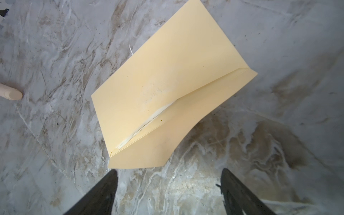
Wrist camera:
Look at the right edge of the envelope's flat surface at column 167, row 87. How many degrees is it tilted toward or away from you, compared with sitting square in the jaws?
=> Toward me by 25°.
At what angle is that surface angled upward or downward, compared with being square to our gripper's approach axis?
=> Upward by 32°.
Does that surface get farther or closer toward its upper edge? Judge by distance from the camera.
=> Farther.
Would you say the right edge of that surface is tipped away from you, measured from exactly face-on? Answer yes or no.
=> No.
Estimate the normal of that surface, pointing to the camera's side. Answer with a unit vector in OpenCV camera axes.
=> x=-0.40, y=-0.08, z=-0.91
